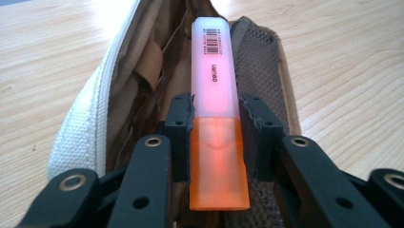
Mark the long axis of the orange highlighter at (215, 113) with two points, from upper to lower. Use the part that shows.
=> (209, 16) and (222, 210)
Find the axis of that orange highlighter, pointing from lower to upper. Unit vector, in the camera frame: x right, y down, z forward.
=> x=-0.04, y=-0.93, z=0.36
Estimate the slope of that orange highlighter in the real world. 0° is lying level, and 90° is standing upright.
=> 15°
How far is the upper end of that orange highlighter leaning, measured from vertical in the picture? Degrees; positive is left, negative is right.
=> 4
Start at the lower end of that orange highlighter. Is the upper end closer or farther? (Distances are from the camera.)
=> farther
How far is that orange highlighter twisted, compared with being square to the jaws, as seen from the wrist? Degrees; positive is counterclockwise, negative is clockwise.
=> 3
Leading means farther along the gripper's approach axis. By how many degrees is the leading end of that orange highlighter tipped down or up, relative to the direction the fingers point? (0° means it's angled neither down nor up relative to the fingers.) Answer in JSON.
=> {"direction": "up", "degrees": 51}
